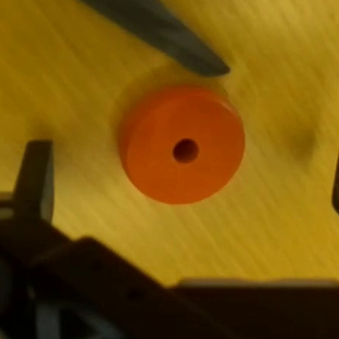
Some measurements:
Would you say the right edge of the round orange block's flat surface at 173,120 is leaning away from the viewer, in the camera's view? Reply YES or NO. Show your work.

Normal (right, down, forward): (0.19, 0.49, -0.85)
Result: YES

